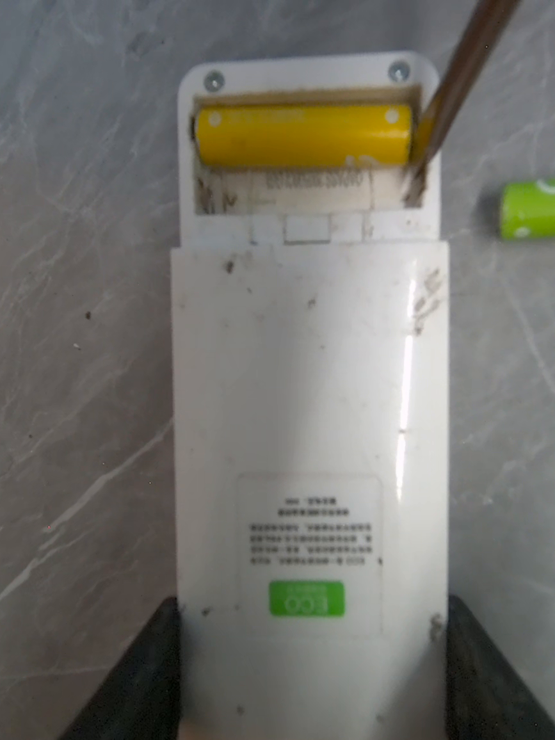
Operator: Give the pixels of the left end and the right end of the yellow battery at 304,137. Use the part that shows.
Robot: 196,141 and 411,133
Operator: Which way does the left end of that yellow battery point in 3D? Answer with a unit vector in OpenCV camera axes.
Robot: [-0.98, -0.01, 0.17]
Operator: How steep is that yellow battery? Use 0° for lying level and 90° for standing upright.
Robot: 15 degrees
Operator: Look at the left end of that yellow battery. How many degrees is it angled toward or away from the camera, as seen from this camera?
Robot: away by 6 degrees
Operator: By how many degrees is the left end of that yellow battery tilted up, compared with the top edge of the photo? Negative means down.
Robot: -2
